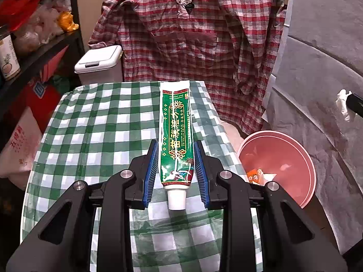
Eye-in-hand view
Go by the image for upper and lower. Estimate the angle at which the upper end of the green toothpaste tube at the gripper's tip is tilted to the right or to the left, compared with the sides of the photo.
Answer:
To the left by 1°
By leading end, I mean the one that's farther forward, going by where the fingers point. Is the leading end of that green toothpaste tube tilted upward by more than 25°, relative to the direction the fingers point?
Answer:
Yes
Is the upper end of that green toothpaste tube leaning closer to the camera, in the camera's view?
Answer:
No
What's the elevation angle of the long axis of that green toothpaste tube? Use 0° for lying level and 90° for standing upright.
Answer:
19°
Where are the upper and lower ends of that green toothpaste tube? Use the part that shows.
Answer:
(175, 80) and (177, 209)
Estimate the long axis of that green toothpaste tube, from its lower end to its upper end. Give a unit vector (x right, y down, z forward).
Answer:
(-0.03, -0.94, 0.33)
